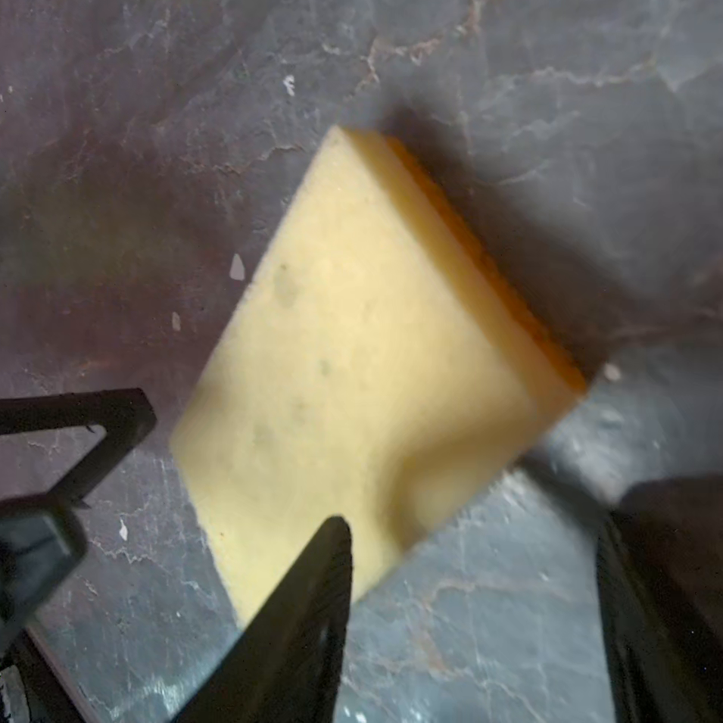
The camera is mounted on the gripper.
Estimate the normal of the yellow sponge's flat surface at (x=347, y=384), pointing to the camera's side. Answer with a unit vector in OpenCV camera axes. x=-0.72, y=0.20, z=-0.66
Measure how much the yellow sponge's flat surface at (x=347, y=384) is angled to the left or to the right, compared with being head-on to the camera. 49 degrees to the left
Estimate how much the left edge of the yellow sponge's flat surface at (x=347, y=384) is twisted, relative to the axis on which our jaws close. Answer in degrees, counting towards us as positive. -36
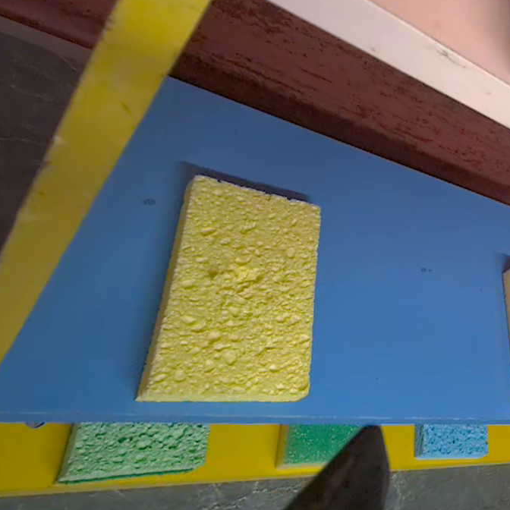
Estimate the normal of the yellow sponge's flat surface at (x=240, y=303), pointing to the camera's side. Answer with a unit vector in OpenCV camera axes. x=0.33, y=-0.40, z=-0.86
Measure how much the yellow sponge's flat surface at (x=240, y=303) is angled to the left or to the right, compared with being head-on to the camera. 19 degrees to the right
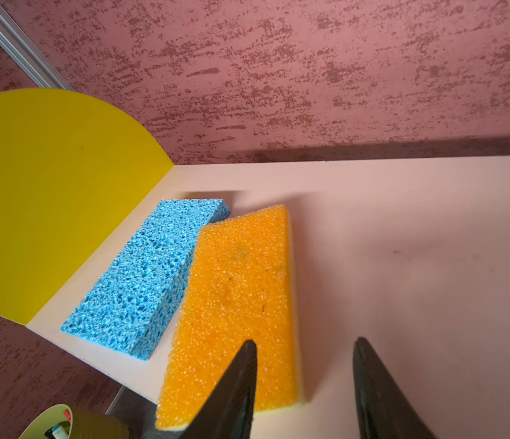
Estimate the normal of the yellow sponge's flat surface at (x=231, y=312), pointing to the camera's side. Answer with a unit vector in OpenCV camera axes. x=-0.37, y=-0.66, z=-0.65
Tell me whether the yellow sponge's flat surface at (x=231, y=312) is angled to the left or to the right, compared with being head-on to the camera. To the left
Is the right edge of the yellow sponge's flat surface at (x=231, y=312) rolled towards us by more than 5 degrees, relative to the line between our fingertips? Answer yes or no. Yes
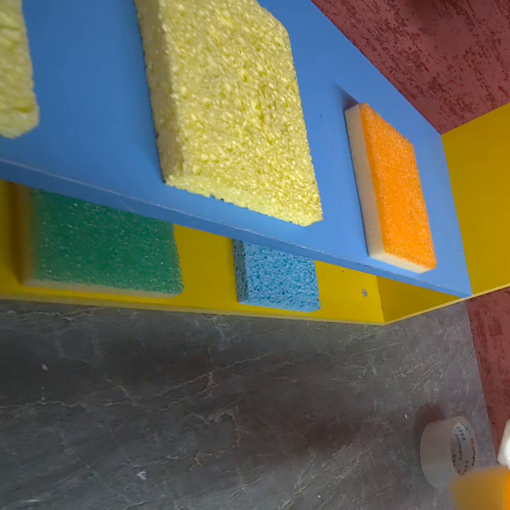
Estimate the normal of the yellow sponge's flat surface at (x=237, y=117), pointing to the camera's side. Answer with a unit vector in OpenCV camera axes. x=0.61, y=-0.32, z=-0.73
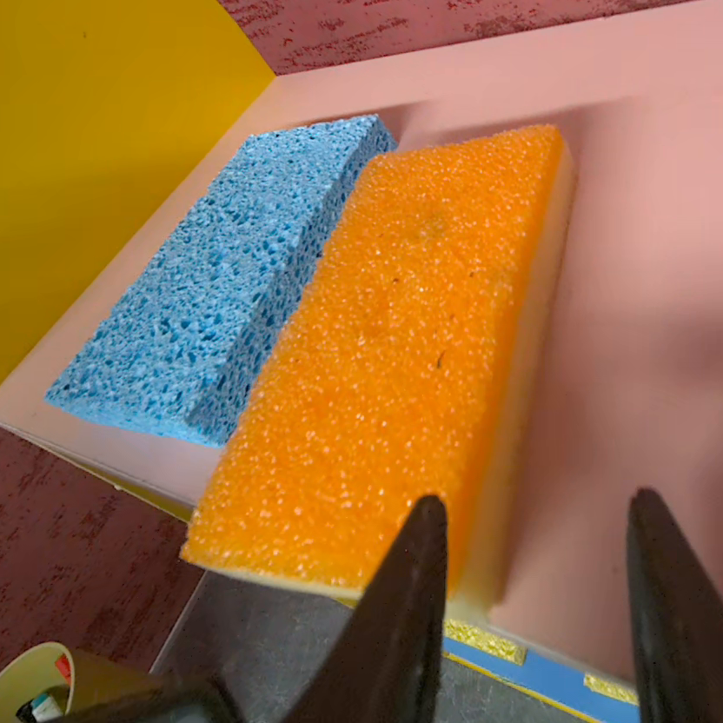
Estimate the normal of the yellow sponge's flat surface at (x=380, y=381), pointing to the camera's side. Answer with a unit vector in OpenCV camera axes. x=-0.54, y=-0.51, z=-0.67
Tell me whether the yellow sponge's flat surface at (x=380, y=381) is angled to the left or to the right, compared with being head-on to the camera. To the left
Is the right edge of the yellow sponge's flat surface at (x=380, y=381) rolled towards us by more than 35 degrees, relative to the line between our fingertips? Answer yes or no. No
